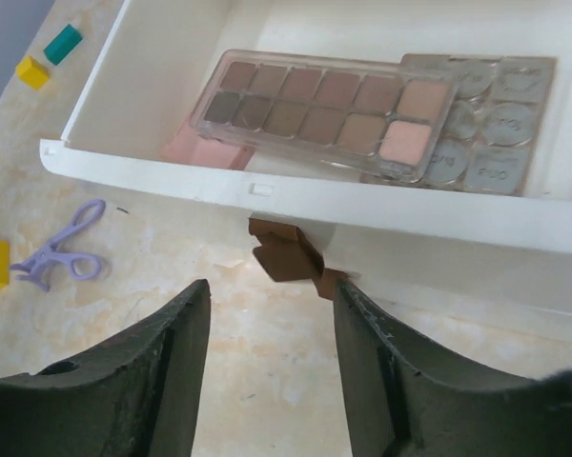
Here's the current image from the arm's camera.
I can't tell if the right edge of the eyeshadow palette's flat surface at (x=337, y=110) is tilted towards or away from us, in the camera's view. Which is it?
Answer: towards
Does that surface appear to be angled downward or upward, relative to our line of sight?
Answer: up
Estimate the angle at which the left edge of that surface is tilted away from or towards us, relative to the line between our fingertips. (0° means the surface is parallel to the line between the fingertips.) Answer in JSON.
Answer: {"direction": "away", "degrees": 25}
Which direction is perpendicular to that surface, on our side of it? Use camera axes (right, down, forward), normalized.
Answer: x=-0.40, y=-0.32, z=-0.86
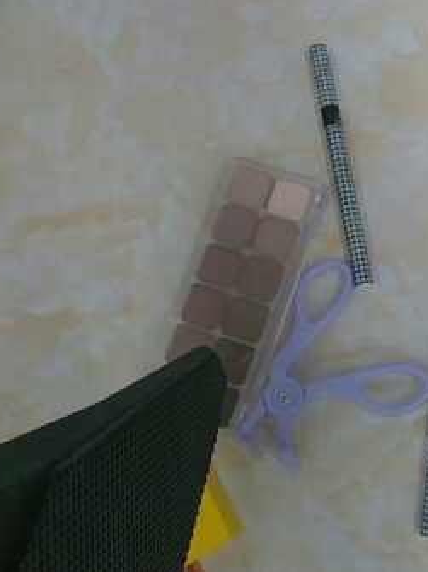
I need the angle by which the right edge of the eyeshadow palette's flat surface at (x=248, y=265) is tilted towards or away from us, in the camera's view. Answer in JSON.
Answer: {"direction": "towards", "degrees": 16}
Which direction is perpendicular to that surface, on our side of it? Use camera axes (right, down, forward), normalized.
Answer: x=-0.31, y=-0.21, z=-0.93
